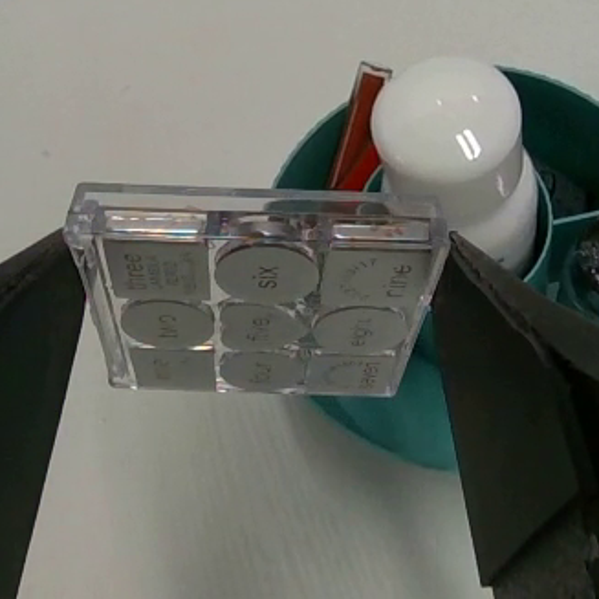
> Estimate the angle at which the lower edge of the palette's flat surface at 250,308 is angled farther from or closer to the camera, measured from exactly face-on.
55 deg farther.
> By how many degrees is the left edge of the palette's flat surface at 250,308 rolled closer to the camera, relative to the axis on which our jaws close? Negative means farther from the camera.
0
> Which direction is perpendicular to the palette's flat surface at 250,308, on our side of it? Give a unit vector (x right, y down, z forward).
[0.01, 0.82, -0.58]
